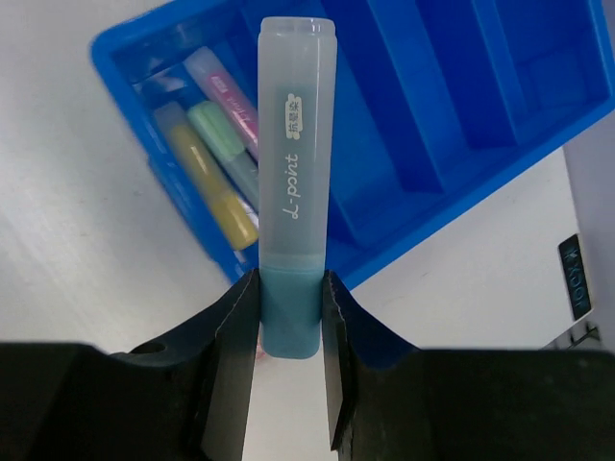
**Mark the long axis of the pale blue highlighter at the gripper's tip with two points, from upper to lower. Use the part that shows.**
[299, 17] and [288, 357]

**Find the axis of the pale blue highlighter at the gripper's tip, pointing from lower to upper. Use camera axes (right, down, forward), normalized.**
[0.04, -0.96, -0.29]

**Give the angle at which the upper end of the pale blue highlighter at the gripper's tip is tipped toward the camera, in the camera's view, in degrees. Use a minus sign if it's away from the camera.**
14

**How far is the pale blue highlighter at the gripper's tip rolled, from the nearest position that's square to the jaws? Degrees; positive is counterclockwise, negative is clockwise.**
-2

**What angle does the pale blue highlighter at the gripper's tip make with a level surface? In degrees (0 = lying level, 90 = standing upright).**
7 deg

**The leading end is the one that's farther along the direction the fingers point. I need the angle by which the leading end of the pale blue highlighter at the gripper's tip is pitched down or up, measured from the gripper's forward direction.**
up by 57 deg

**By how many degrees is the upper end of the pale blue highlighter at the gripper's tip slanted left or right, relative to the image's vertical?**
right by 2 deg

